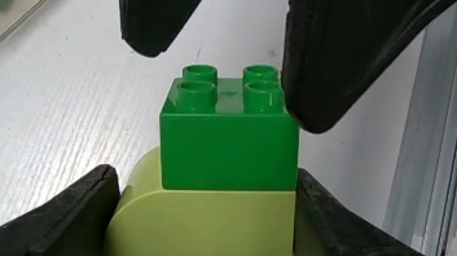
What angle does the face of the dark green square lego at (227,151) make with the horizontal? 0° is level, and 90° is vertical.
36 deg

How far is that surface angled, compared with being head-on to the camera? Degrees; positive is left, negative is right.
1

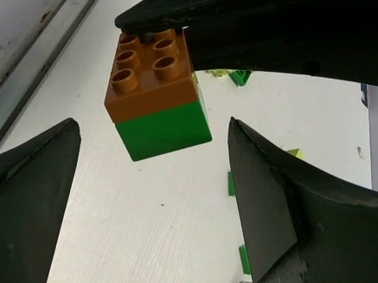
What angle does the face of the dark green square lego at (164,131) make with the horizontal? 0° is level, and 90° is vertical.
60 deg

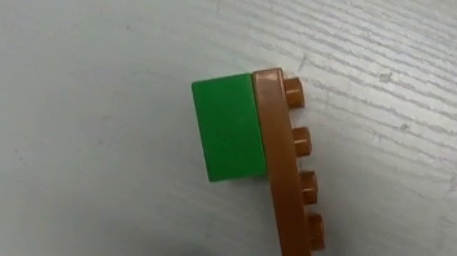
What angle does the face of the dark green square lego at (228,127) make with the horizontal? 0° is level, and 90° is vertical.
2 deg

